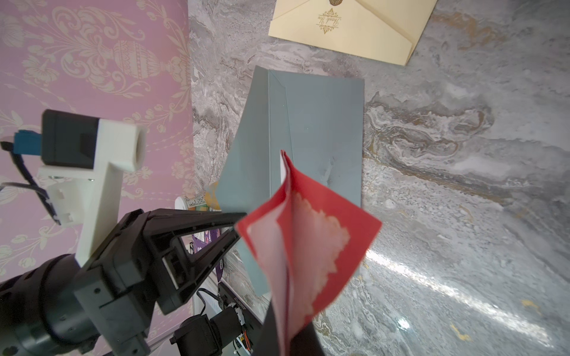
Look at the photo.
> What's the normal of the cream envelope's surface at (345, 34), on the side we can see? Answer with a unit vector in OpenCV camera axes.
(-0.71, 0.15, -0.69)
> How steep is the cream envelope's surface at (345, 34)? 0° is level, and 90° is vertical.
2 degrees
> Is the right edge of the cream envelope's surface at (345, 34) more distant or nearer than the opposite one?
nearer
